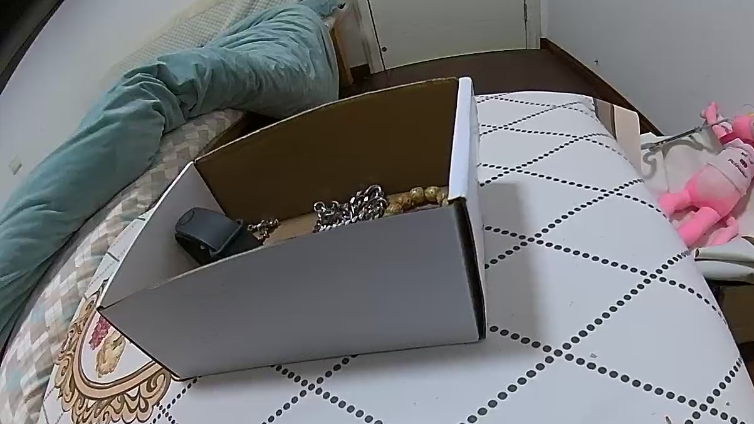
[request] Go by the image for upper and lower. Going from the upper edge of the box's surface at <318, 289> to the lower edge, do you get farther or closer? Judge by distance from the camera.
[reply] farther
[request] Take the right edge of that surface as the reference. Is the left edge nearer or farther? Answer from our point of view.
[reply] farther
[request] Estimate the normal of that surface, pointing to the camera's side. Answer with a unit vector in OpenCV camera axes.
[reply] (-0.13, 0.62, -0.77)
